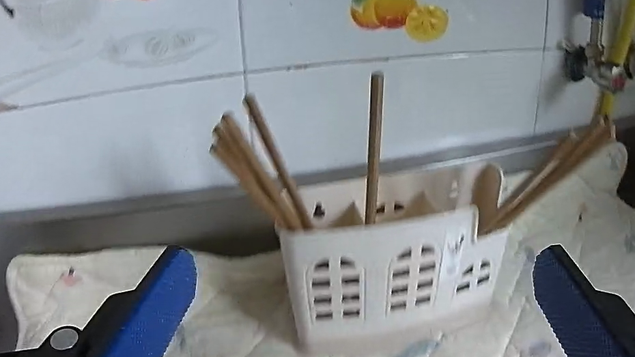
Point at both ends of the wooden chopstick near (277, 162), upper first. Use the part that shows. (247, 94) and (310, 229)
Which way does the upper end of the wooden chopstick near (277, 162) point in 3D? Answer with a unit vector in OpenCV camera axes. x=-0.37, y=-0.83, z=-0.42
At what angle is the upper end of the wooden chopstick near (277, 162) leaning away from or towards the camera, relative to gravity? 6° away from the camera
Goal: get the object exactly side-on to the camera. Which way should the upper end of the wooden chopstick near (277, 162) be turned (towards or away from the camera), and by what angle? Turn it 21° away from the camera
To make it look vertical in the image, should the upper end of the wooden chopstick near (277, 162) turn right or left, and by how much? Turn it 25° right
